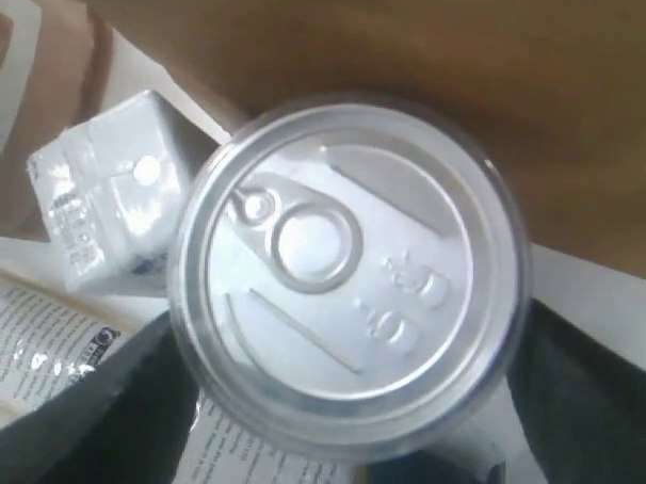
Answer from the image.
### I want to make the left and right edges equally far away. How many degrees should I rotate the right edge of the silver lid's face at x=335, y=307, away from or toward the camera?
Turn it away from the camera by 4°

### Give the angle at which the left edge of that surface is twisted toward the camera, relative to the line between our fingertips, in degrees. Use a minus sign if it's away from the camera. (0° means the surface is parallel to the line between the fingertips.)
-5

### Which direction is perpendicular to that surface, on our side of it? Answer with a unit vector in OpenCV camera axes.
x=-0.10, y=-0.08, z=-0.99

